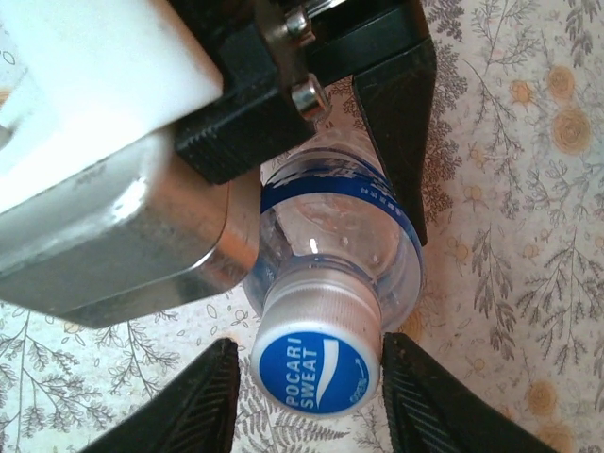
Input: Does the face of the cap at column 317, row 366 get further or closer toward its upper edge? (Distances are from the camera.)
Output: Closer.
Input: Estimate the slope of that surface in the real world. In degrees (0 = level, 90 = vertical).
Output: 23°.
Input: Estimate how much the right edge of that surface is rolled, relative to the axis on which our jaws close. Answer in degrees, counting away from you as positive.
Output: -4
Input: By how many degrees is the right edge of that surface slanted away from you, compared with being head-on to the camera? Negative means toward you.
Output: -4
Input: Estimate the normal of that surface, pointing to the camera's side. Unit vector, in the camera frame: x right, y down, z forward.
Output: x=-0.09, y=0.28, z=-0.96
